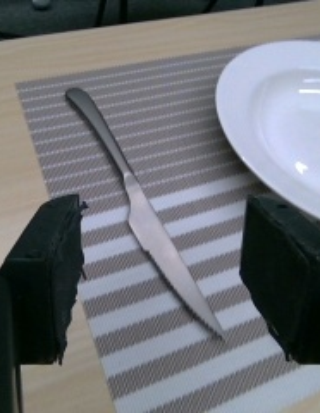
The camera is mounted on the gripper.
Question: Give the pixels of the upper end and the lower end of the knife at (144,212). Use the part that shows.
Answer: (77,85) and (212,342)

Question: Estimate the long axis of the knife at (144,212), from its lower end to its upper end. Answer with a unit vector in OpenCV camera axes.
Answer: (-0.44, -0.79, 0.43)

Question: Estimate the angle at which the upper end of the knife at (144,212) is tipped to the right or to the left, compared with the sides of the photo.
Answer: 28 degrees left

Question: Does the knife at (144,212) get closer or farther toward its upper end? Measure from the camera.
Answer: farther

